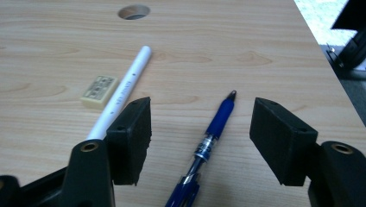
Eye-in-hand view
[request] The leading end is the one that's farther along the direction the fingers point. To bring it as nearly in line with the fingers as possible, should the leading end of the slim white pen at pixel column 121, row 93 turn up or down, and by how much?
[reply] turn it down by 34°
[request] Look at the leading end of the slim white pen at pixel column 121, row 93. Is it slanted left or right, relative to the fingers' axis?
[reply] right
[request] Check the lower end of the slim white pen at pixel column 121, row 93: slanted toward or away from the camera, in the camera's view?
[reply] toward
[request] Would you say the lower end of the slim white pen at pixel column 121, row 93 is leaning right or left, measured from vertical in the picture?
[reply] left
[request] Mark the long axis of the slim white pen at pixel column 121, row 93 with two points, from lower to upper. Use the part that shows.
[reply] column 92, row 142 and column 149, row 47
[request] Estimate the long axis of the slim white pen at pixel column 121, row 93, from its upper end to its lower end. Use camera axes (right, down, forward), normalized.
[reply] [-0.24, 0.76, -0.60]
